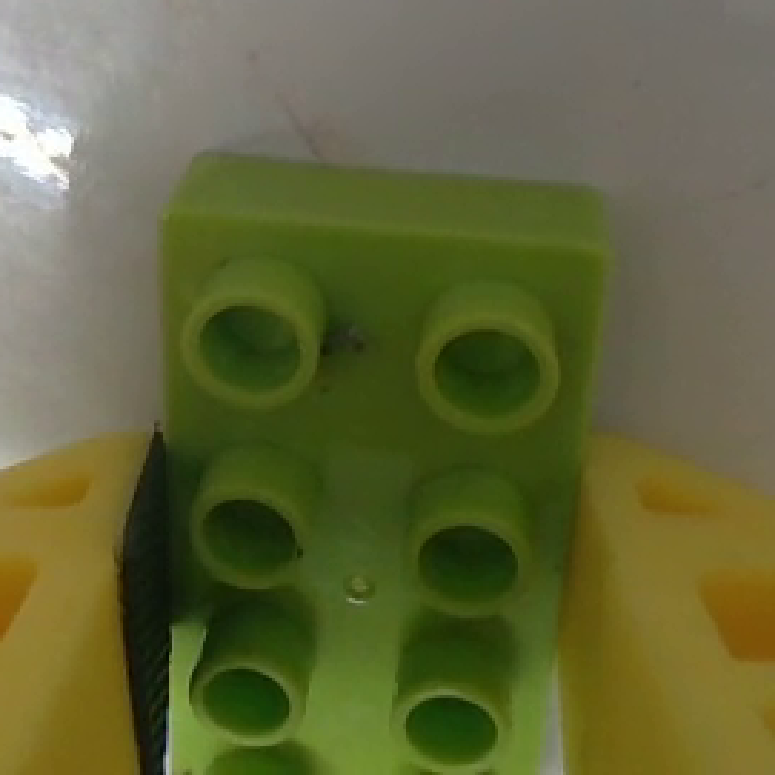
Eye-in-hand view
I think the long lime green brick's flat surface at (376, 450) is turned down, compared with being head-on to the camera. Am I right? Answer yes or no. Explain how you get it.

Normal (right, down, forward): [-0.08, 0.53, -0.84]
Result: Yes

